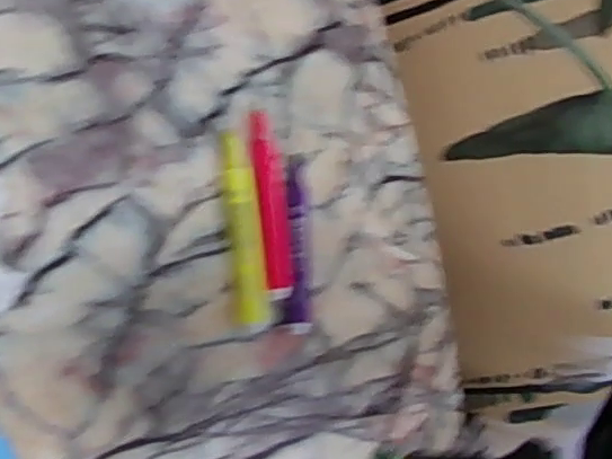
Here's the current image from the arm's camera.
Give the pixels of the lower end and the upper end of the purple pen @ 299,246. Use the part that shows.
300,333 and 296,158

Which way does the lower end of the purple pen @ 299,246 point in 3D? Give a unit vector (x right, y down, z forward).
x=0.04, y=0.95, z=-0.30

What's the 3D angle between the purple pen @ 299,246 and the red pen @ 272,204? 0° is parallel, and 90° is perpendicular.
9°

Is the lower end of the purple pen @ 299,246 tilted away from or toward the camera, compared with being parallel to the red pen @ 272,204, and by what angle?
toward by 6°

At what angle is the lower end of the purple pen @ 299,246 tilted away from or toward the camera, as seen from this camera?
toward by 16°

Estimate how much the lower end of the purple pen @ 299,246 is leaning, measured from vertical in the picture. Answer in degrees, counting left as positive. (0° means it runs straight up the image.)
-1

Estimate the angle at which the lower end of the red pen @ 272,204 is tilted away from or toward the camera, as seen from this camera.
toward by 13°

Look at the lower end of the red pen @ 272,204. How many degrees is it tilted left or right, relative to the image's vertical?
right by 8°

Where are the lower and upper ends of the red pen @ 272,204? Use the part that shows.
283,298 and 258,110

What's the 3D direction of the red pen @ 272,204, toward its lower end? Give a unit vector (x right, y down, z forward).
x=0.14, y=0.97, z=-0.19

